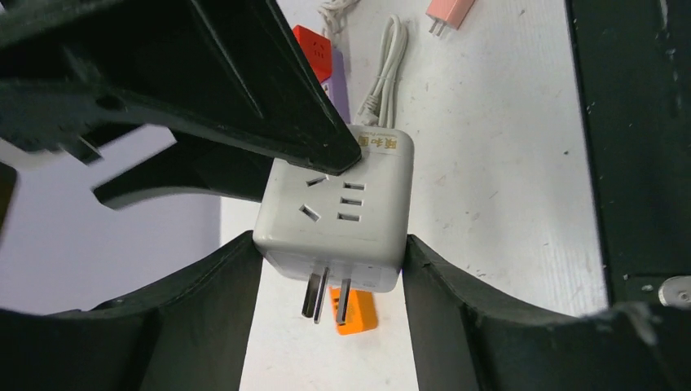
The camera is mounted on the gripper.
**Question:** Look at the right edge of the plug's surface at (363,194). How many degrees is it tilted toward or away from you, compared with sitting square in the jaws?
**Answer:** toward by 2 degrees

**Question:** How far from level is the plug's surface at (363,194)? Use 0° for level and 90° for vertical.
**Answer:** 45 degrees

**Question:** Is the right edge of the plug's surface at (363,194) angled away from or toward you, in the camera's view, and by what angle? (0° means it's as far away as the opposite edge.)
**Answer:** 0 degrees

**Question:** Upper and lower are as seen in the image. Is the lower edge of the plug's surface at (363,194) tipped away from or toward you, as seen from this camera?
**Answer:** toward

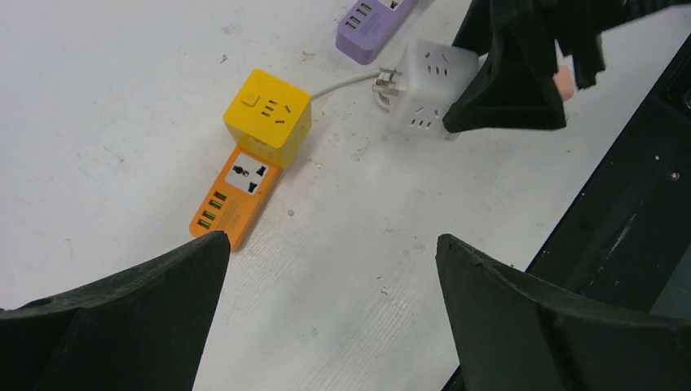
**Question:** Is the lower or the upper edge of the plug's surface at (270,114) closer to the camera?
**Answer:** lower

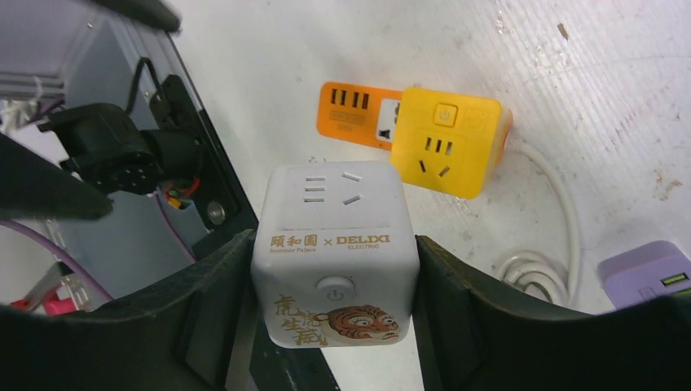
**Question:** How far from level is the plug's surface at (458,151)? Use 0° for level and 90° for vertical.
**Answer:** 2 degrees

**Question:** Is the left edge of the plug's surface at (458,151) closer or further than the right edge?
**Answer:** further

